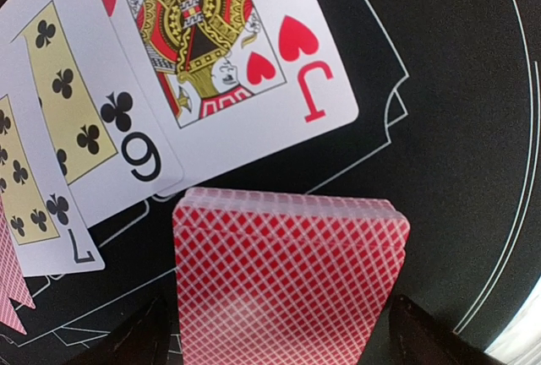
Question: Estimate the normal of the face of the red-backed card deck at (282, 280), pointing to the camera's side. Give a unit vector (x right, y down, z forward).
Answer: [0.00, 0.33, -0.94]

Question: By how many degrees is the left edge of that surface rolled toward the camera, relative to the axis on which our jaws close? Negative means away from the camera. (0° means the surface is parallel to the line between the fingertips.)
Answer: 2

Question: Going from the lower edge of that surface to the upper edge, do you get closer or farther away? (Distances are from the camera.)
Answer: Closer

